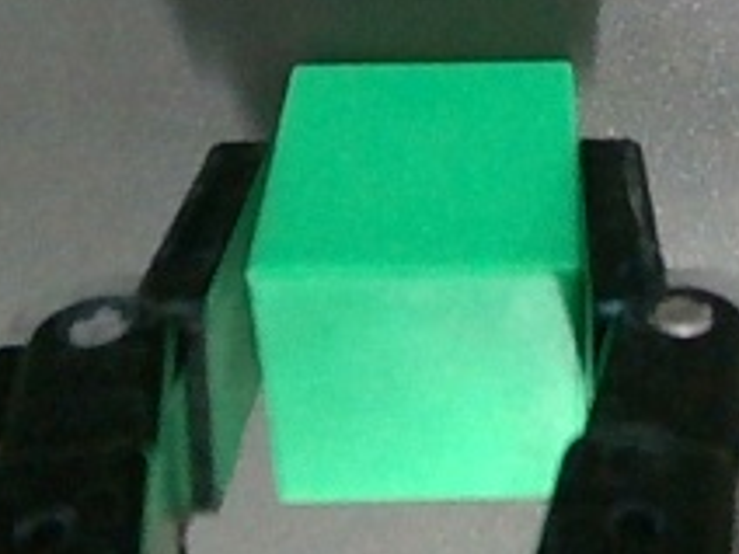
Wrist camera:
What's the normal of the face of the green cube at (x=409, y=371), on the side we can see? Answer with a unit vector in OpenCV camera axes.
(-0.10, 0.68, -0.72)
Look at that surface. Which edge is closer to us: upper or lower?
Upper.
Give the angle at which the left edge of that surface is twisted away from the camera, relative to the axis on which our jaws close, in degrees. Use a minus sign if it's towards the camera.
1
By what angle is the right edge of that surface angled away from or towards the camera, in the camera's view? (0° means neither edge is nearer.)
6 deg towards.
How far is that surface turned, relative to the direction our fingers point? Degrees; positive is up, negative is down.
-17
